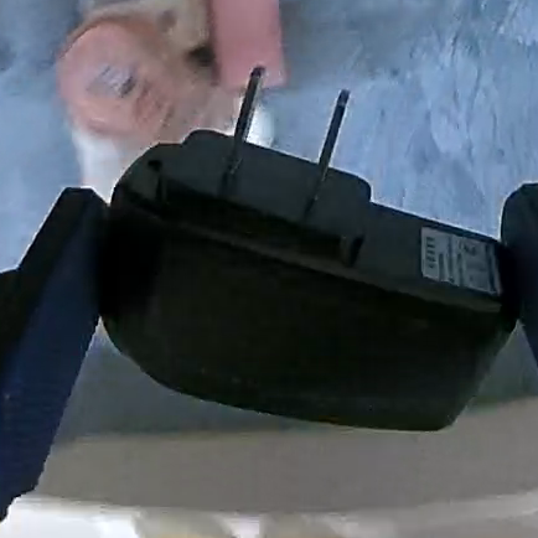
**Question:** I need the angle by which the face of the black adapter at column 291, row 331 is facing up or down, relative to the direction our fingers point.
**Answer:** 4° down.

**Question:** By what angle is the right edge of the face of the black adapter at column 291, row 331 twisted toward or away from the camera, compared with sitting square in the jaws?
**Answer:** 4° toward.

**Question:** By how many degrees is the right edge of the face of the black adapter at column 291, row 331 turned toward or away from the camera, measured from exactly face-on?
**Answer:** 7° toward.

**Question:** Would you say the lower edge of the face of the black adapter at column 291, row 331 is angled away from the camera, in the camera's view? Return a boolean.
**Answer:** True

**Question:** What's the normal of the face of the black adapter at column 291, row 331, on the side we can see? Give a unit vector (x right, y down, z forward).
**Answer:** (-0.11, 0.62, -0.77)

